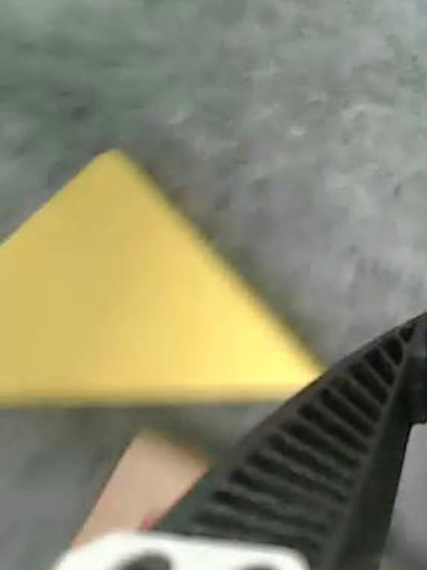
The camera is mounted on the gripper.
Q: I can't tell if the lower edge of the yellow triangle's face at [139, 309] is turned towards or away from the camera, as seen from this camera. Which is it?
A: towards
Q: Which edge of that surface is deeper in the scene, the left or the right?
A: left
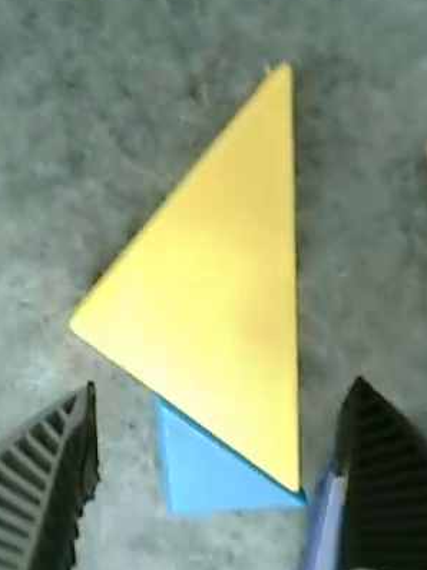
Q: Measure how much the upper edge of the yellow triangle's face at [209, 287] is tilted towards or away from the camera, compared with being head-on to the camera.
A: towards by 17 degrees
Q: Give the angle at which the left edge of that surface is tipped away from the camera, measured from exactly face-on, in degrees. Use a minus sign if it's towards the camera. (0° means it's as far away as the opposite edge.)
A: -2
